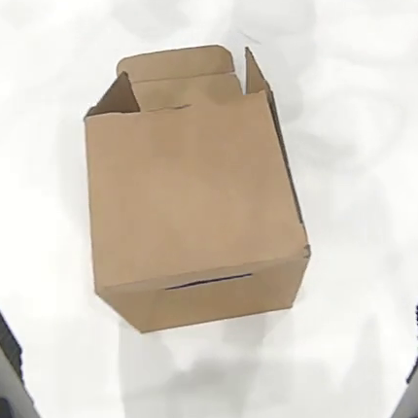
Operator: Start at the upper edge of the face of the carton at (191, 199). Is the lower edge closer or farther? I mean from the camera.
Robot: closer
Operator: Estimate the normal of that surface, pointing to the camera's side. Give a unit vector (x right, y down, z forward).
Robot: [-0.06, -0.42, -0.90]
